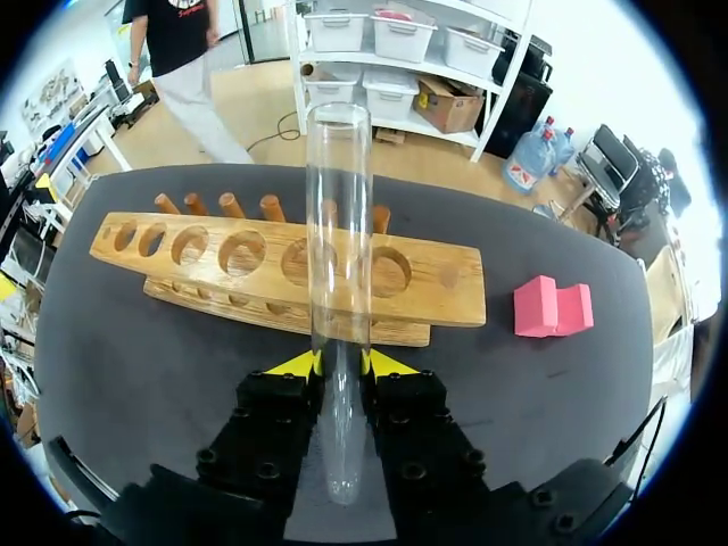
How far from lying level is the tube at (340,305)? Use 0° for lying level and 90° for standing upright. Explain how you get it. Ends: upper (340,102); lower (345,504)
Axis, lower to upper (right, down, forward): x=0.00, y=-1.00, z=-0.07
Up: x=0.09, y=-0.38, z=-0.92
Result: 26°
